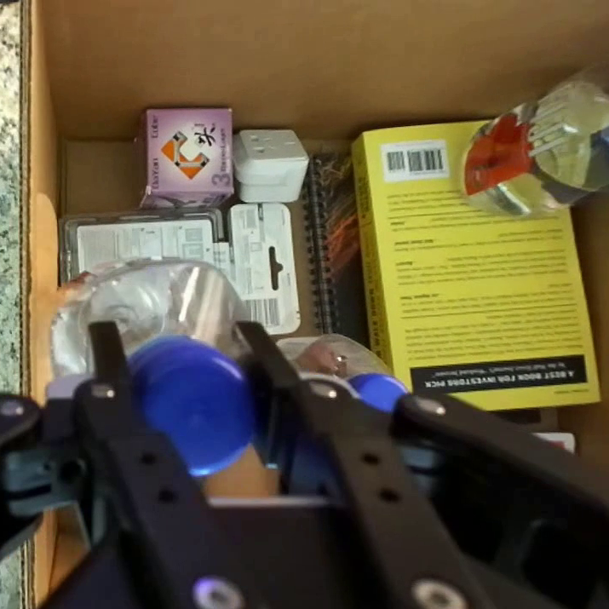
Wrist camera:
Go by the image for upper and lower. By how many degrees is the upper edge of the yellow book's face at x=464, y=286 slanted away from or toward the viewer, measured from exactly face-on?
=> 9 deg away.
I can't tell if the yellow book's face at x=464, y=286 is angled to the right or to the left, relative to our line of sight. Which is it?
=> Right.
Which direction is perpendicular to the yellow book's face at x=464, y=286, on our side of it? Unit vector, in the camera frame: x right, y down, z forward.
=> x=0.32, y=-0.11, z=-0.94
